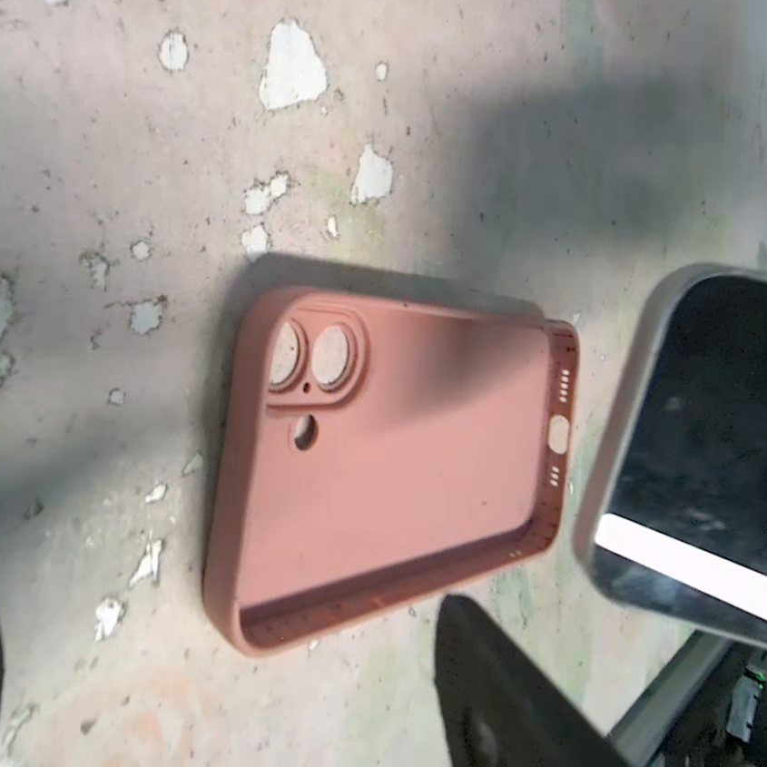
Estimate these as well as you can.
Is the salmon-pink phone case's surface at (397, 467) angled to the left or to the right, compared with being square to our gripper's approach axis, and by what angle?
38 deg right
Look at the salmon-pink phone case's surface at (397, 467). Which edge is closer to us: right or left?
left
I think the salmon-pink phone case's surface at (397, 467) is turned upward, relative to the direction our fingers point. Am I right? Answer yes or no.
yes
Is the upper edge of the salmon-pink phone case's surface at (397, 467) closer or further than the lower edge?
closer
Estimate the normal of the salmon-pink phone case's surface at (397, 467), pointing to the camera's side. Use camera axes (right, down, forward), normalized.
[0.79, 0.18, -0.59]
